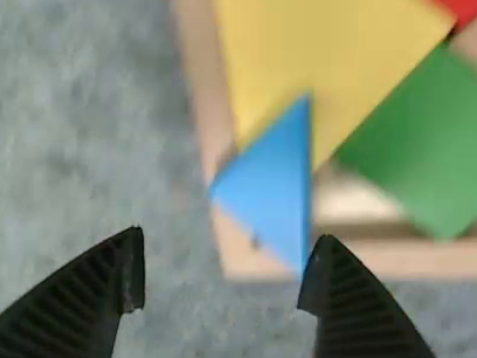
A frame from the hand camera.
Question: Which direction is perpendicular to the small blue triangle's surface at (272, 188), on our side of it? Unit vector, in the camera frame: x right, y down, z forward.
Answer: (-0.22, 0.35, -0.91)

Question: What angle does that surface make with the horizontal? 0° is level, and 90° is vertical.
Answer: 4 deg.

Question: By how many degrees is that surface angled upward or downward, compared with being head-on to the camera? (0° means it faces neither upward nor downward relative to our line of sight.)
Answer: 22 deg down.

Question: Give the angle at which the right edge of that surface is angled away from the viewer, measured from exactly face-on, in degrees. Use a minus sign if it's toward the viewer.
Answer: -10

